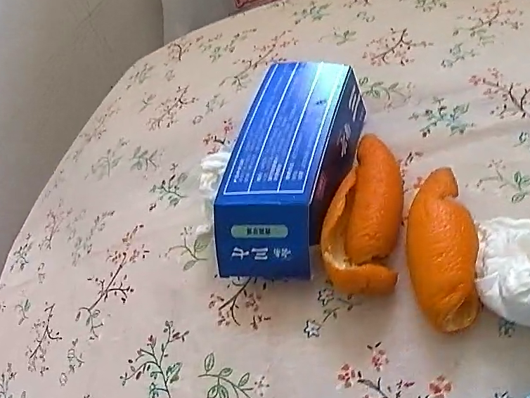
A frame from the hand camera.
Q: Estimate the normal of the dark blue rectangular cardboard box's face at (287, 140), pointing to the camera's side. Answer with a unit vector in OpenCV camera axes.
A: x=-0.32, y=-0.55, z=-0.77
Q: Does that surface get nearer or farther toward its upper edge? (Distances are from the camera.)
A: farther
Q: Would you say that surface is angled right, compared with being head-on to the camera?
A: no
